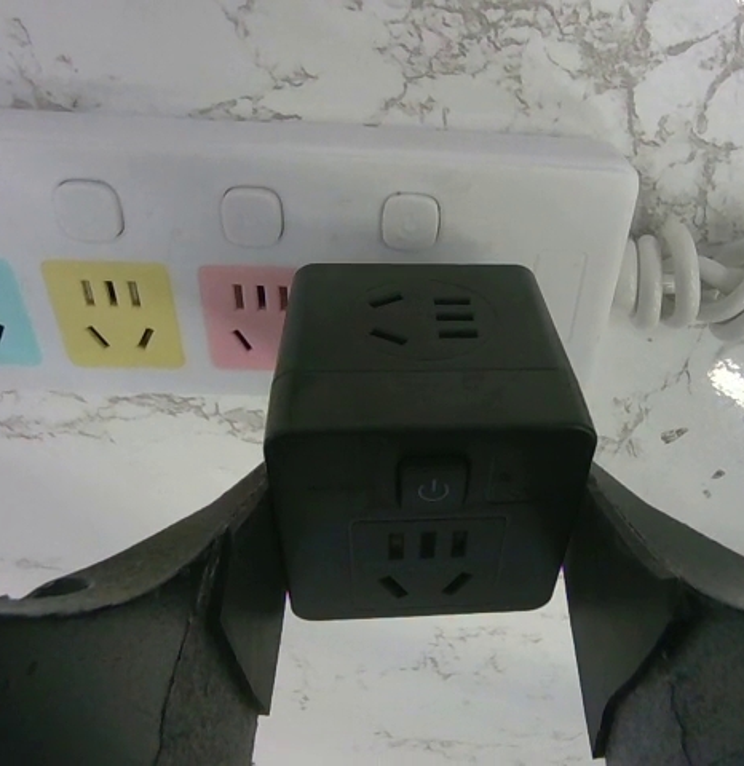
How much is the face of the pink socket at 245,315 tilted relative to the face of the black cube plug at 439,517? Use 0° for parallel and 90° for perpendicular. 2°.
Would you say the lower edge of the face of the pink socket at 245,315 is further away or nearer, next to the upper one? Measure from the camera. Further away.
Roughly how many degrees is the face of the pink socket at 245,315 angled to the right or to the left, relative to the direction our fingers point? 3° right.
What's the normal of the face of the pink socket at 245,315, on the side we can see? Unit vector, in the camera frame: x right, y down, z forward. x=-0.04, y=0.56, z=-0.82
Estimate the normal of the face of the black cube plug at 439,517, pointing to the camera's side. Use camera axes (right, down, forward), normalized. x=-0.01, y=0.58, z=-0.82
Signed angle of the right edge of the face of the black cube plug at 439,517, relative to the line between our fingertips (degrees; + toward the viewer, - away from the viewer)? -4
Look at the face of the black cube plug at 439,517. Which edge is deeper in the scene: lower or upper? Lower.
